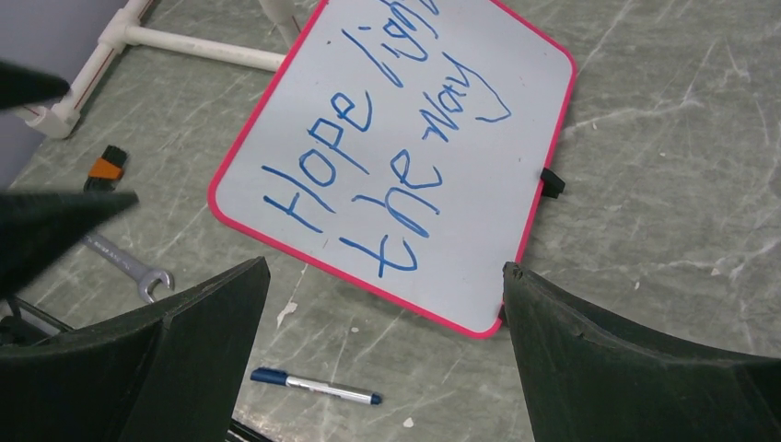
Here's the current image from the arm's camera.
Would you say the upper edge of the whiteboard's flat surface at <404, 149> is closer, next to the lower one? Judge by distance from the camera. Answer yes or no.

No.

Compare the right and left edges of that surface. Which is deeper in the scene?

The right edge.

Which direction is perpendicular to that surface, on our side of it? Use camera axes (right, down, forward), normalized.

(0.33, -0.17, -0.93)

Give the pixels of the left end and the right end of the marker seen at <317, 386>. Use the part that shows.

<251, 372> and <381, 400>

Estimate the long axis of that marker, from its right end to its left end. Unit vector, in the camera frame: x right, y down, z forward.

(-0.97, -0.11, 0.23)

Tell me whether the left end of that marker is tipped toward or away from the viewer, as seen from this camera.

Away from the viewer.

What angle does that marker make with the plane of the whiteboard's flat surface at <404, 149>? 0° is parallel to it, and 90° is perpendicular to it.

31 degrees.

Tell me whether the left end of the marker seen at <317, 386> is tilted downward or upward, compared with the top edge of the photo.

Upward.

